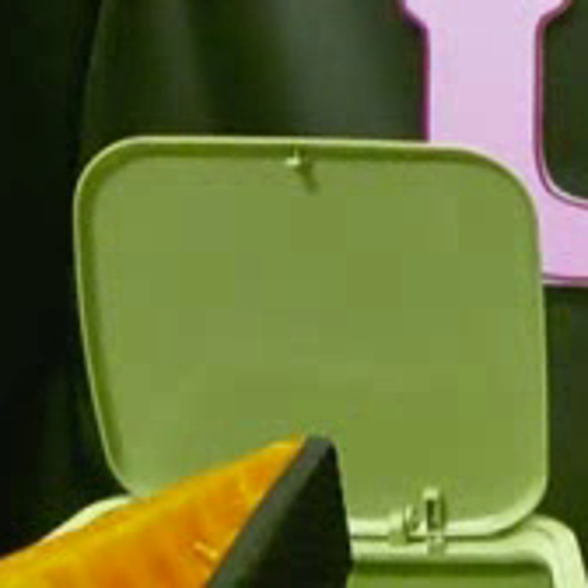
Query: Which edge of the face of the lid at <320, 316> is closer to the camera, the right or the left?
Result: right
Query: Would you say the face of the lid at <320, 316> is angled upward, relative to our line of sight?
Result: no
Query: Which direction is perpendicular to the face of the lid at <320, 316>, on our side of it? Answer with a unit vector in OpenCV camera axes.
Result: x=-0.19, y=0.30, z=-0.93
